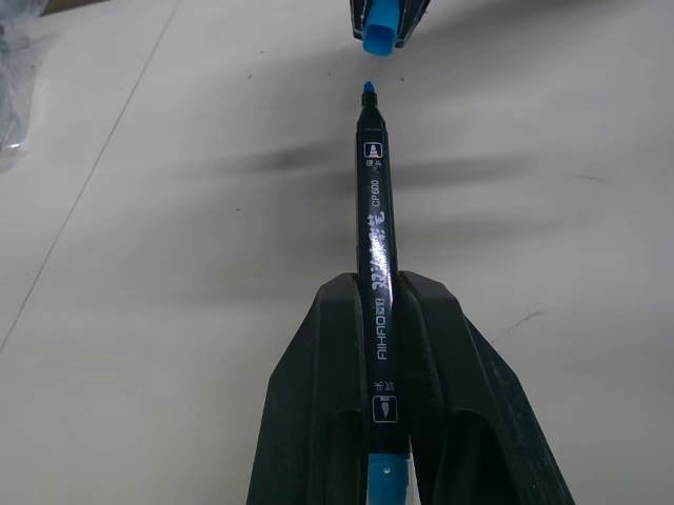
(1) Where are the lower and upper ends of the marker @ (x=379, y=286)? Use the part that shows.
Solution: (x=387, y=504) and (x=370, y=82)
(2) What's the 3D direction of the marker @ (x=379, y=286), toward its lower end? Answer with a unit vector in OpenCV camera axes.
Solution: x=-0.01, y=0.88, z=-0.48
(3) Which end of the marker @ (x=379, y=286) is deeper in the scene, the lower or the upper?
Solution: The upper end.
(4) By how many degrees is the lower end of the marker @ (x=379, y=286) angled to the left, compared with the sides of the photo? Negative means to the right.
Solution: -2
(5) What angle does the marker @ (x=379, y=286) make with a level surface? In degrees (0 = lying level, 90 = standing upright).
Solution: 3 degrees.
